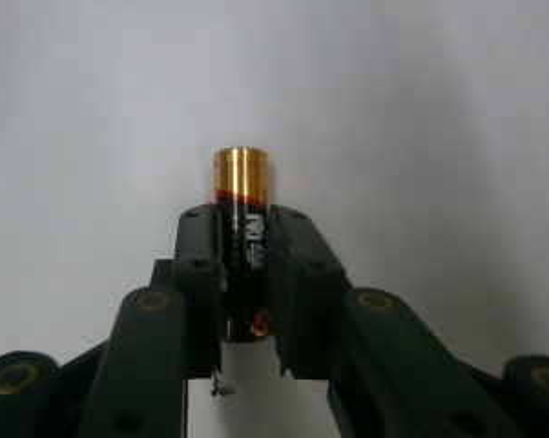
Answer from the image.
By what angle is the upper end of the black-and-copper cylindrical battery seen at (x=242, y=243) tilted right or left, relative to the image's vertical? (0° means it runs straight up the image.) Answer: 0°
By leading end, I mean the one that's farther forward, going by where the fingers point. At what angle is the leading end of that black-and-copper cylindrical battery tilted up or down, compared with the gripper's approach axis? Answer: 70° up
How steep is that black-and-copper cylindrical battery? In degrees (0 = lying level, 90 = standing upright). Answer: 3°
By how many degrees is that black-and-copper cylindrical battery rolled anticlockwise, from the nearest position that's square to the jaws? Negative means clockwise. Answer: 0
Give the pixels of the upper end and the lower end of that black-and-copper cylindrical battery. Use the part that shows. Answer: (x=242, y=148) and (x=242, y=340)
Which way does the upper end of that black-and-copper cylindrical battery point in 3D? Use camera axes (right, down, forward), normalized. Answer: (0.00, -1.00, 0.04)
